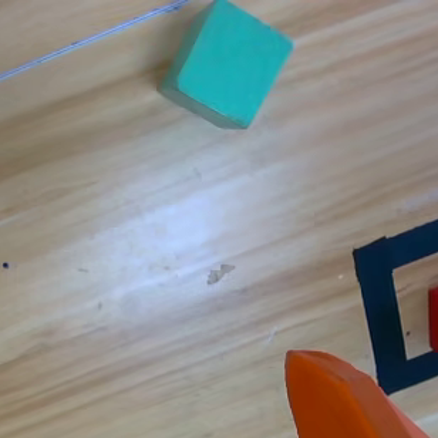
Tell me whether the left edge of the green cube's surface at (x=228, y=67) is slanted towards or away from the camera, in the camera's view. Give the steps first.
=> Normal (right, down, forward): [0.26, 0.16, -0.95]
Result: towards
